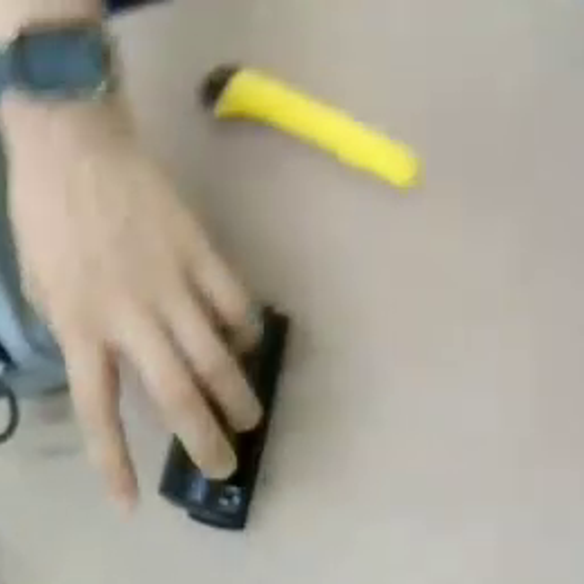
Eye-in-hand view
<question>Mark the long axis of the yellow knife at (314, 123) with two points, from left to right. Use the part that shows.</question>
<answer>(204, 78) and (422, 175)</answer>
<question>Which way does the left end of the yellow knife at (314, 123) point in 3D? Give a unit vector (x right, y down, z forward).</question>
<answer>(-0.81, -0.46, 0.37)</answer>
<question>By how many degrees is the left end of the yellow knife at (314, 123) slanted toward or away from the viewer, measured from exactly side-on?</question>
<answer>25° away.</answer>
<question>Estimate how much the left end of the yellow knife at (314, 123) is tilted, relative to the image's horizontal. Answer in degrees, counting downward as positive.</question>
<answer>-24</answer>
